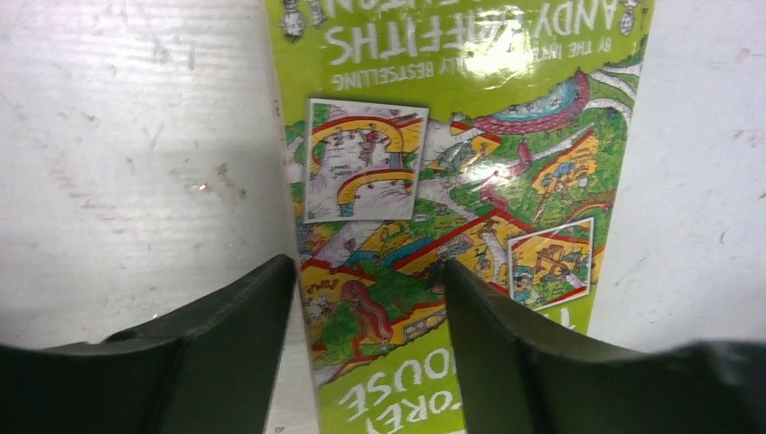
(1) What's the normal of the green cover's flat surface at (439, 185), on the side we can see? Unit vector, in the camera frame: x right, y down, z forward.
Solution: x=0.27, y=0.37, z=-0.89
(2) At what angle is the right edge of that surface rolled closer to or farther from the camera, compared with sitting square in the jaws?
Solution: 16 degrees farther
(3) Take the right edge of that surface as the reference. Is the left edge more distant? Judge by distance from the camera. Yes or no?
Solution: No
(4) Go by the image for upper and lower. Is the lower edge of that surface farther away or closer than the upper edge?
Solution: Farther away
